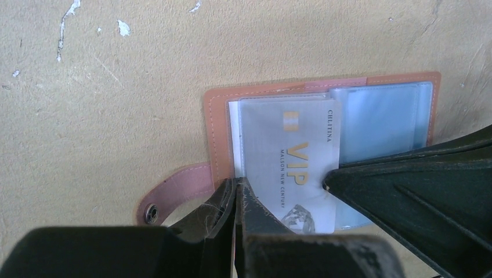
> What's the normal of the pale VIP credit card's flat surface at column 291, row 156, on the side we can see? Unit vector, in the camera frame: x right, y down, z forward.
x=0.02, y=0.24, z=-0.97
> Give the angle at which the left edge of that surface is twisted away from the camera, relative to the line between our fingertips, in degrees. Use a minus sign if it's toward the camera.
-2
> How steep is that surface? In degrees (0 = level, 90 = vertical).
11°.
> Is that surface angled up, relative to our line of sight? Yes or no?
No.
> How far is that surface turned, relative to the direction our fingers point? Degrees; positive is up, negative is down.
33
